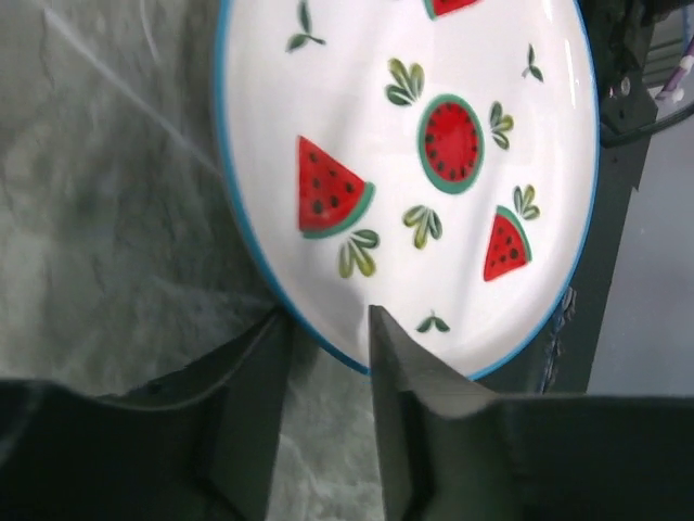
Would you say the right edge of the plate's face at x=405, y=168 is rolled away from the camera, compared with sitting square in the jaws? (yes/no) Yes
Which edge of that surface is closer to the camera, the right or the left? Left
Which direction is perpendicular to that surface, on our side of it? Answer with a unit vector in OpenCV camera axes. (0.54, 0.06, -0.84)
